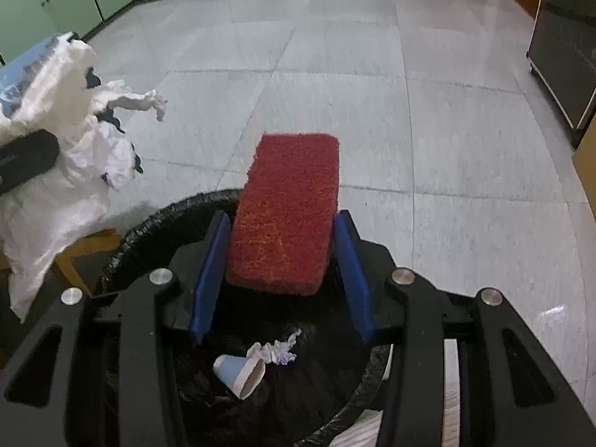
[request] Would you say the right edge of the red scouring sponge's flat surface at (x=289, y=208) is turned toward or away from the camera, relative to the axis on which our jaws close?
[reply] Toward
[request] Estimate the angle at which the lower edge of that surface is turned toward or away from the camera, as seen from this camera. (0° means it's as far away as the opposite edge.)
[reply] Toward by 36 degrees
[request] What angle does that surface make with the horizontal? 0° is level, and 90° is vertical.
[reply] 4 degrees
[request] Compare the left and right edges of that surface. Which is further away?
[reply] Left
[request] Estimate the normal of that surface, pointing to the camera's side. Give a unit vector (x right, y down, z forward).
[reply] [-0.10, -0.54, -0.83]
